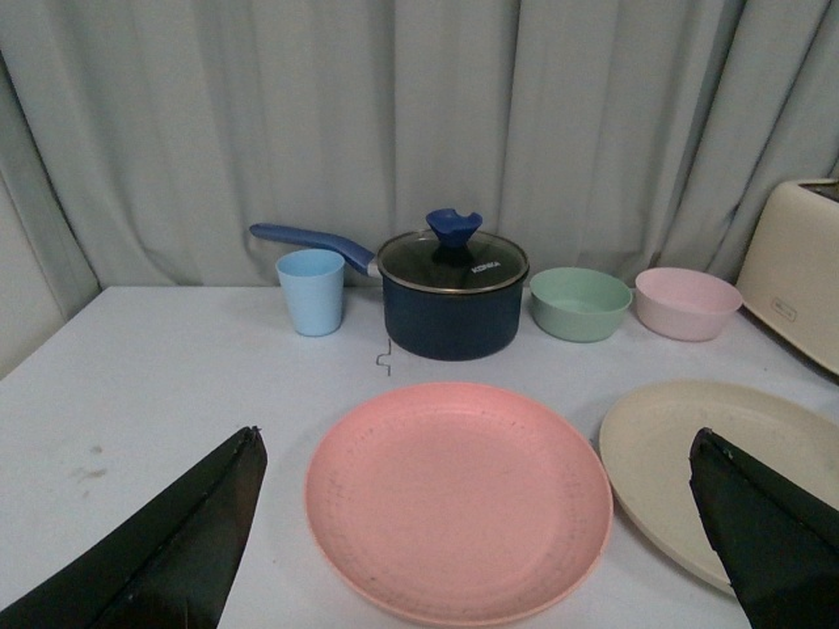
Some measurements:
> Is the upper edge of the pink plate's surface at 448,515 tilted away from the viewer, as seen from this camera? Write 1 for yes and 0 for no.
1
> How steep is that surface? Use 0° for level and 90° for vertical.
1 degree
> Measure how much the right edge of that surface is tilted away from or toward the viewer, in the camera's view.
3 degrees away from the viewer
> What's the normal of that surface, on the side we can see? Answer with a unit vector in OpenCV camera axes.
x=0.01, y=-0.86, z=-0.51
